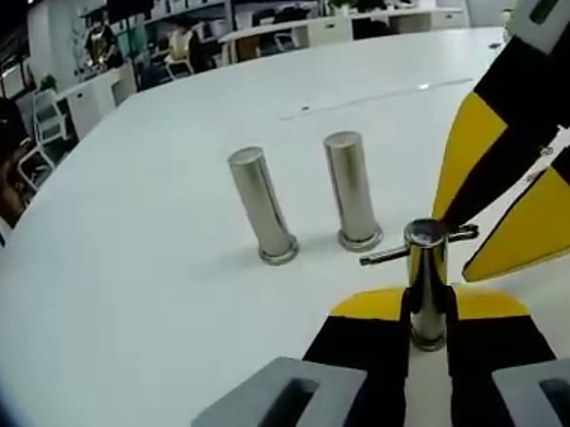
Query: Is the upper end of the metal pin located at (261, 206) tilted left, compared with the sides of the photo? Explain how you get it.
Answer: Ends: upper (242, 149); lower (284, 262)
Result: yes
